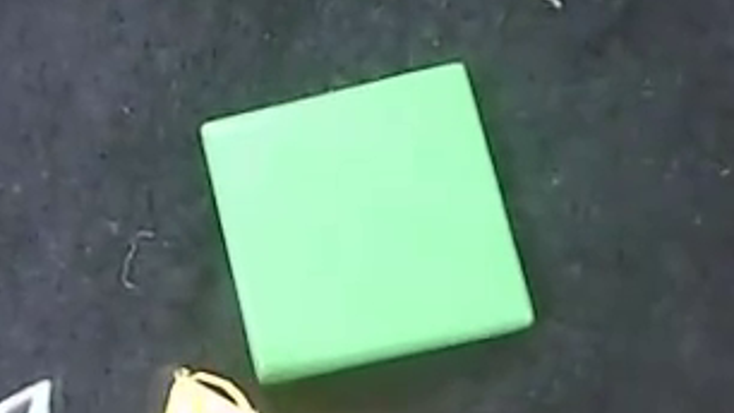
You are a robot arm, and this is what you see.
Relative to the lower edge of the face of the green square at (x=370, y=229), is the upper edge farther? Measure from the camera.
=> yes
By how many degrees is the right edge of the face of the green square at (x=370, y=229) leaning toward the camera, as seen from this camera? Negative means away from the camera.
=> -4
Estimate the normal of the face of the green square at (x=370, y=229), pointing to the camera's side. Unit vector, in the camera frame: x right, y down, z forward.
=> (0.07, -0.22, -0.97)
